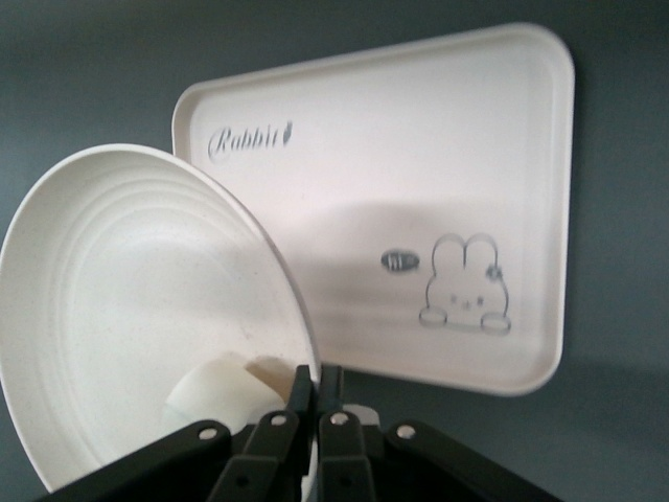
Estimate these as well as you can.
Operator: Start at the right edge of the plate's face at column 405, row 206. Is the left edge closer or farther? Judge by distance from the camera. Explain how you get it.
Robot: Normal (right, down, forward): [-0.44, 0.09, -0.89]
Result: Farther.
